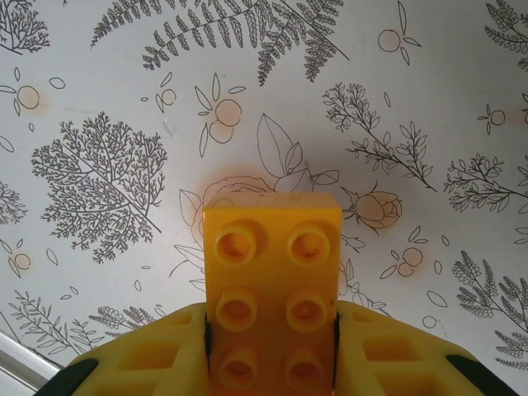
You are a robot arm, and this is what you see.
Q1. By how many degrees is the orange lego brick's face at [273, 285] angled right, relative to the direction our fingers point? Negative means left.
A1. 0

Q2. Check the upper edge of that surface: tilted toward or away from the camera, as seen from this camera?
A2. toward

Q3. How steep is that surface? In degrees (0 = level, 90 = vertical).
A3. 2°

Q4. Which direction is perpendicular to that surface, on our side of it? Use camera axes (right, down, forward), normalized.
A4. [-0.01, 0.17, -0.98]

